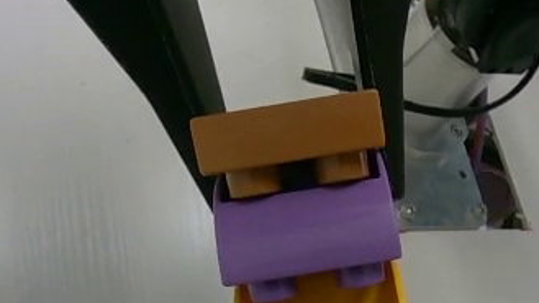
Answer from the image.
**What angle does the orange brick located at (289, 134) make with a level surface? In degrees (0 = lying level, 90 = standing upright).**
30°

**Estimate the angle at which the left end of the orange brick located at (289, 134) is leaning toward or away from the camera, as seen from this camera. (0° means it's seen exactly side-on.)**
Away by 2°

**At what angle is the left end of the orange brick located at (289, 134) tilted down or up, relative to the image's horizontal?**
Down by 10°

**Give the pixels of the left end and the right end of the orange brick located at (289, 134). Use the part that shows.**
(196, 151) and (381, 118)

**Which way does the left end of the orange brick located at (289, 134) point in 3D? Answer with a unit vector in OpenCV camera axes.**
[-0.98, 0.18, 0.08]

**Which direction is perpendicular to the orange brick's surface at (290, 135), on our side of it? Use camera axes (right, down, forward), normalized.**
[-0.08, -0.03, -1.00]

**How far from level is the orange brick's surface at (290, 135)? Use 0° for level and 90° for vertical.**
41°

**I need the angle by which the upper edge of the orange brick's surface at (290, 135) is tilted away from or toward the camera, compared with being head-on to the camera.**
Away by 3°

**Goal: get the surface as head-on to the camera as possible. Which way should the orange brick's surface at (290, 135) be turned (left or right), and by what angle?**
Turn it right by 3°

